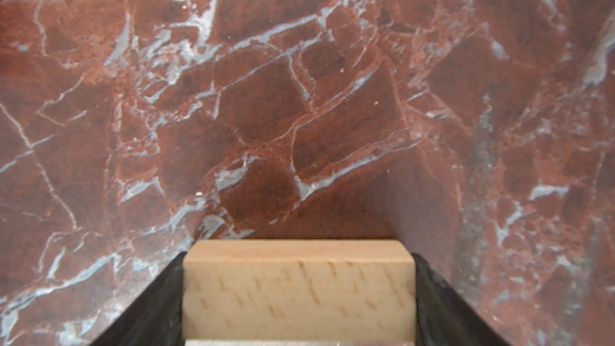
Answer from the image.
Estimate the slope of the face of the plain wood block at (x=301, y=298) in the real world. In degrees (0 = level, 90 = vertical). 6°
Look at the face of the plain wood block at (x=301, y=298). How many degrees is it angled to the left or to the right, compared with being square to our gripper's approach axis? 1° to the left
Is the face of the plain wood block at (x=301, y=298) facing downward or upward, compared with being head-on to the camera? downward
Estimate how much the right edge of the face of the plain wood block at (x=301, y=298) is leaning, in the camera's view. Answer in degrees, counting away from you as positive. 1
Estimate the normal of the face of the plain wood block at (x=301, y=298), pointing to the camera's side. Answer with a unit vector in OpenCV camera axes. (0.04, 0.14, -0.99)
